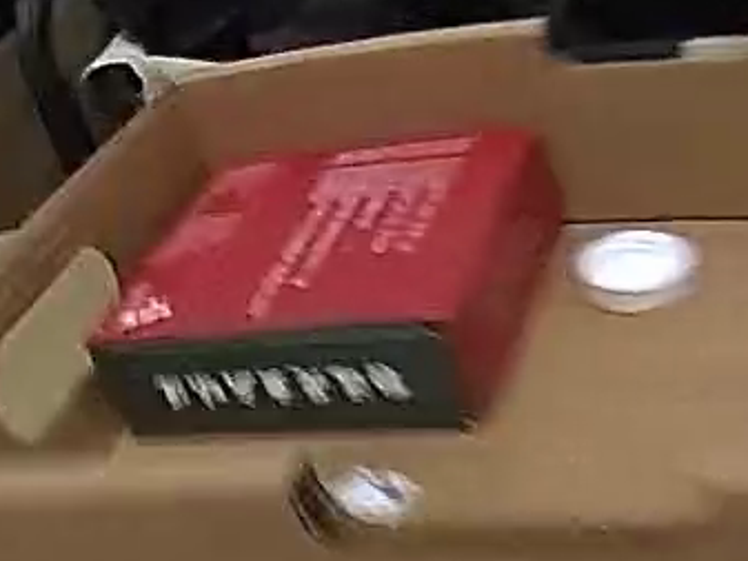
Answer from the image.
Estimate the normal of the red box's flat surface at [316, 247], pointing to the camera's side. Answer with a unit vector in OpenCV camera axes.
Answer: (-0.25, -0.83, -0.49)
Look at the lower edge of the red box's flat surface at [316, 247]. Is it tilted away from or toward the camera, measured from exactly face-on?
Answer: toward
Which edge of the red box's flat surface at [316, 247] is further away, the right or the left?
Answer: left
